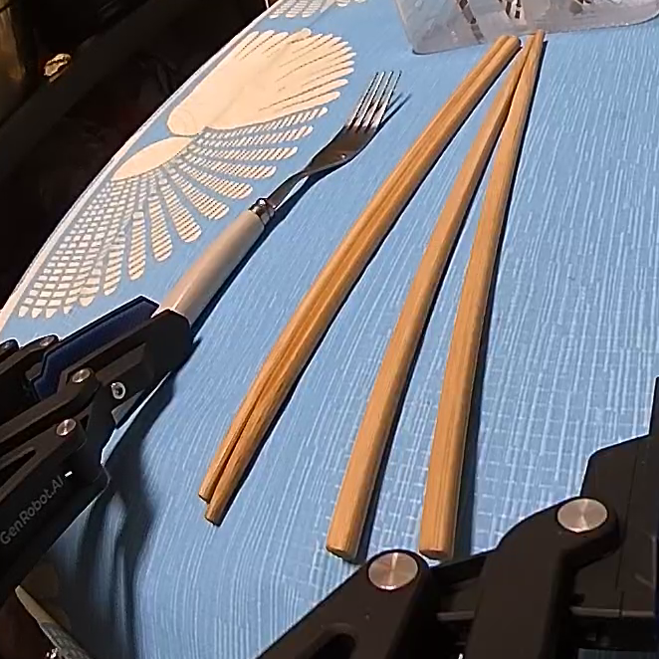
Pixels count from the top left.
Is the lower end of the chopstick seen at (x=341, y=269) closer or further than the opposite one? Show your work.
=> Ends: lower (x=207, y=518); upper (x=515, y=40)
Axis, upper to lower (right, down, forward): [-0.48, 0.76, -0.43]
Result: closer
